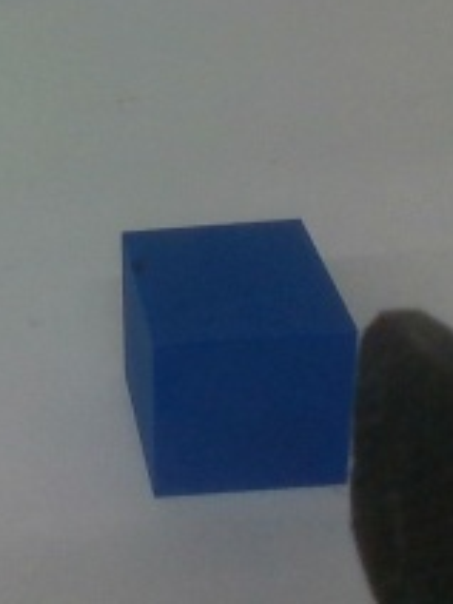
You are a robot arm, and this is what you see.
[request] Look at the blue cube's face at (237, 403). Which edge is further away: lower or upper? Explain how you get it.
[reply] Normal (right, down, forward): [0.18, 0.60, -0.78]
Result: lower
